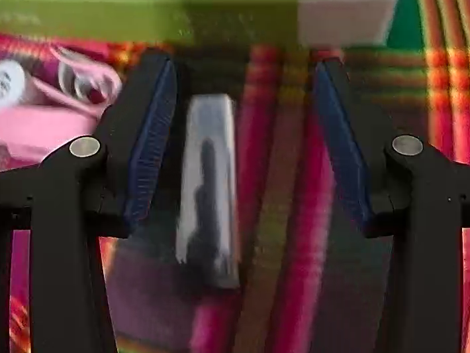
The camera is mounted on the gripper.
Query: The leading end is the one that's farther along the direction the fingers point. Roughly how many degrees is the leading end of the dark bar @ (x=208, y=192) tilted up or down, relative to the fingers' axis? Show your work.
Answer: Ends: upper (x=212, y=93); lower (x=205, y=289)
Axis, lower to upper (right, down, forward): x=0.02, y=-0.99, z=0.17
Fingers: x=0.01, y=-0.70, z=0.71
Result: 36° up
